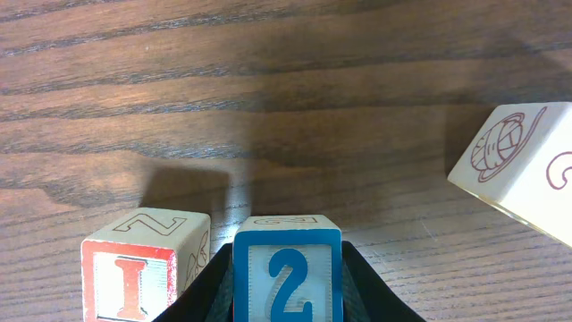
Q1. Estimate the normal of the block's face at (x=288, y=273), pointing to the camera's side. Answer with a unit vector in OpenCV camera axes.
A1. [0.00, 0.01, -1.00]

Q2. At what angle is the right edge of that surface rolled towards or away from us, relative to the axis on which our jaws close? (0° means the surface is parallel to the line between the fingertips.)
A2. 0 deg

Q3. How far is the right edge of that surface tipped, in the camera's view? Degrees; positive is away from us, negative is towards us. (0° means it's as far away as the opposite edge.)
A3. 0

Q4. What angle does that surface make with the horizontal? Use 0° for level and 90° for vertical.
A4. 9 deg

